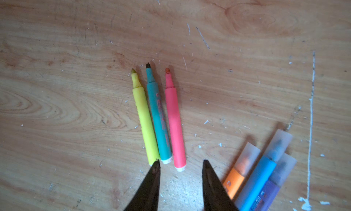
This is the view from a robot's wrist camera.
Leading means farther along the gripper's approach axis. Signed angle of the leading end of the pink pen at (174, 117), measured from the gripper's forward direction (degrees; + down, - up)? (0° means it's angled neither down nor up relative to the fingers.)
-61
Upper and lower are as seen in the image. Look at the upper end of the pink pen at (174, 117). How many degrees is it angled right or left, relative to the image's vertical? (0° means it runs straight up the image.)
8° left.
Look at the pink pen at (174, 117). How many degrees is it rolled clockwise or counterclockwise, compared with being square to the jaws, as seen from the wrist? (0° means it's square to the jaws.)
9° counterclockwise.
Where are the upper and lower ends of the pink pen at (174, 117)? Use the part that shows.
(167, 68) and (181, 171)
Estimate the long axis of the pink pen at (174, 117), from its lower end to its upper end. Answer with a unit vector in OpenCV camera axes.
[-0.15, -0.99, -0.01]
